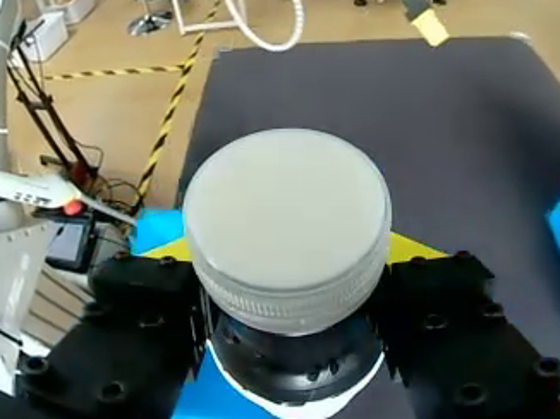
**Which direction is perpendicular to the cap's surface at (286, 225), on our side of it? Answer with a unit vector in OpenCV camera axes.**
(-0.11, -0.42, -0.90)

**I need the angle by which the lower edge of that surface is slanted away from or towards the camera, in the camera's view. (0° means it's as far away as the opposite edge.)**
towards the camera by 22°

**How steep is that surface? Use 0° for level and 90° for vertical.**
7°

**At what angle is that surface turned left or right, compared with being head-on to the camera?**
left by 6°

